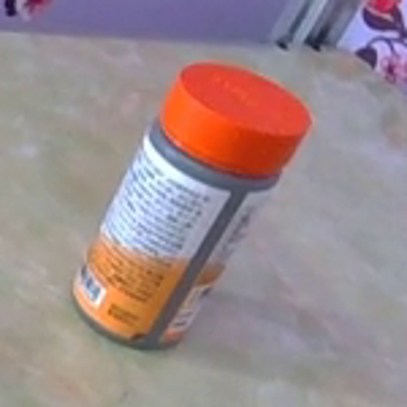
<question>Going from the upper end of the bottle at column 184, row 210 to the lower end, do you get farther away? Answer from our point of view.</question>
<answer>yes</answer>
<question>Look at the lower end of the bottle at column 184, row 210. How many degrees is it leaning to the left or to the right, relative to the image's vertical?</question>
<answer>left by 28°</answer>
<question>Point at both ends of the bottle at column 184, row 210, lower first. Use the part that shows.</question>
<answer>column 117, row 338 and column 256, row 73</answer>
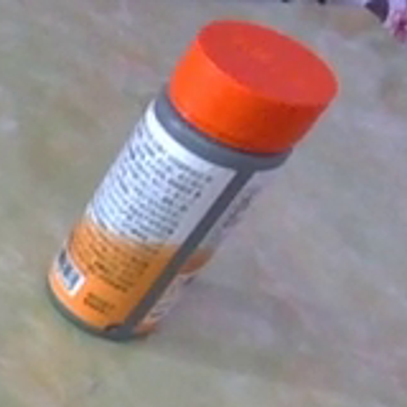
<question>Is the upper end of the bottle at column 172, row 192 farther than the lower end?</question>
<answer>no</answer>
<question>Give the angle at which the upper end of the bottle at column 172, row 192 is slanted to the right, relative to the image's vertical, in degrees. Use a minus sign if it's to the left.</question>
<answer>36</answer>
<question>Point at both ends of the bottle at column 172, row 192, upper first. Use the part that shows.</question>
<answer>column 287, row 37 and column 77, row 323</answer>
